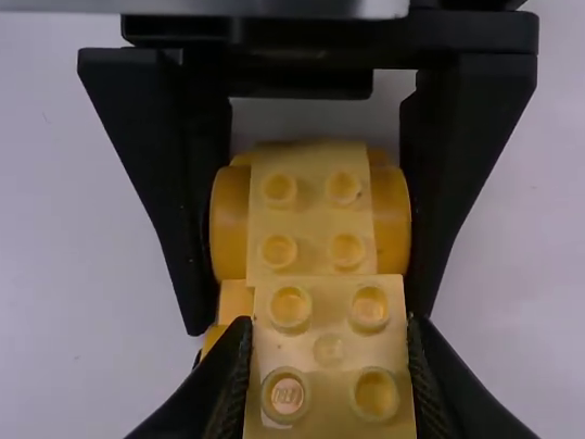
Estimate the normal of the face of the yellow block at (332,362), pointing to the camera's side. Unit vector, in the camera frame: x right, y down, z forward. [-0.07, -0.36, -0.93]
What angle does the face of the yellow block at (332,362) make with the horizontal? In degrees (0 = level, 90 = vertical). 1°
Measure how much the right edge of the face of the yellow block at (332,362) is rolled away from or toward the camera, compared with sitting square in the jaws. away by 1°
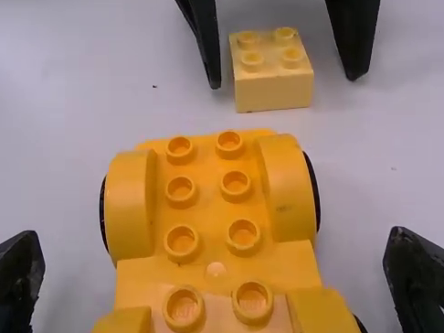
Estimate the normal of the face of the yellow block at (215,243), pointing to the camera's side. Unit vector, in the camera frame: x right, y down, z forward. [-0.05, -0.60, -0.80]
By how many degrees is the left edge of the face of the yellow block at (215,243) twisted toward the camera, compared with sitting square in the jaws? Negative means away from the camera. -3
